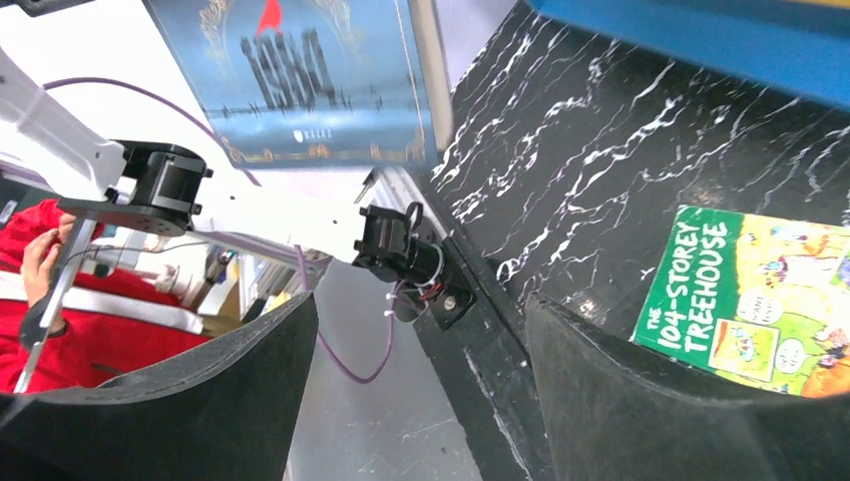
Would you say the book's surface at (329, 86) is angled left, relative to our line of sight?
Yes.
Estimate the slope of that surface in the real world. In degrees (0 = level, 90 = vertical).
69°.
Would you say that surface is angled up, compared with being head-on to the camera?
No.
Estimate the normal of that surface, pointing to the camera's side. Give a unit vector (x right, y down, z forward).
[-0.23, 0.69, -0.69]
